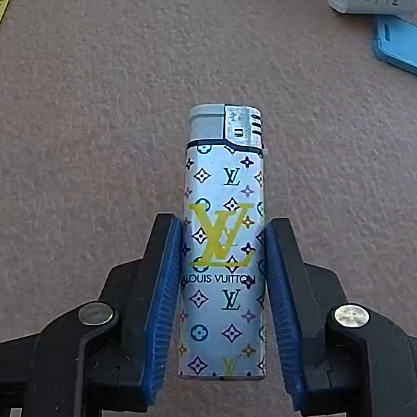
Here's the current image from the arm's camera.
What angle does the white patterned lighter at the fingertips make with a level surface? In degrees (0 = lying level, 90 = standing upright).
0 degrees

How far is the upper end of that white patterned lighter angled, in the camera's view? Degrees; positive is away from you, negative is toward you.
16

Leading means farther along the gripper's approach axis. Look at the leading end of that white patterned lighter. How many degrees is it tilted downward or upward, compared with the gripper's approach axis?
Up by 44 degrees

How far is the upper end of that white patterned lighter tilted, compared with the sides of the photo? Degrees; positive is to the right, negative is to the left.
1

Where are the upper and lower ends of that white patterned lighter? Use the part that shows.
(225, 104) and (220, 380)

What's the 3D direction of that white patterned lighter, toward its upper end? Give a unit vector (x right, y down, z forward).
x=0.03, y=-0.95, z=0.32

